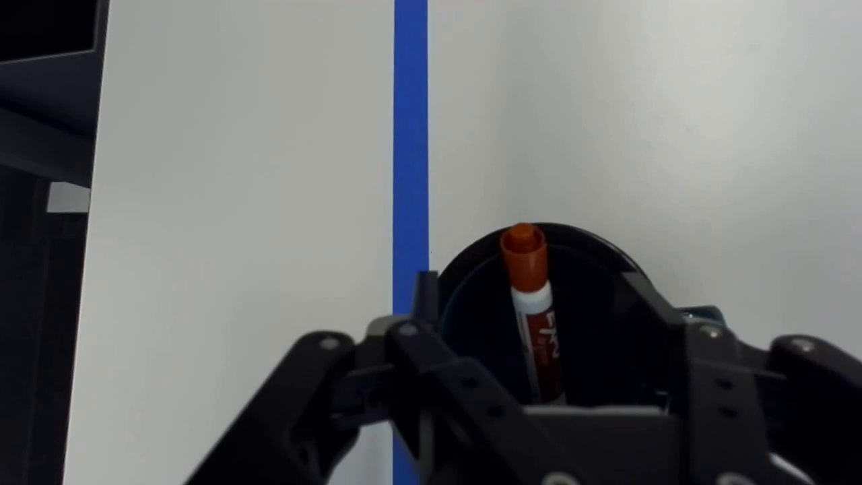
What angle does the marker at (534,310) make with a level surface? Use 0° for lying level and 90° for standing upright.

42 deg

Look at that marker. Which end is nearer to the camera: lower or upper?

upper

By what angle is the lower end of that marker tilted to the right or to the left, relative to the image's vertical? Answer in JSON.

{"direction": "right", "degrees": 10}

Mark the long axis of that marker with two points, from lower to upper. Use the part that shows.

(550,402) and (519,223)

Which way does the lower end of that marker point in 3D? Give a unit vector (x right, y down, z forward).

[0.24, 0.82, 0.52]

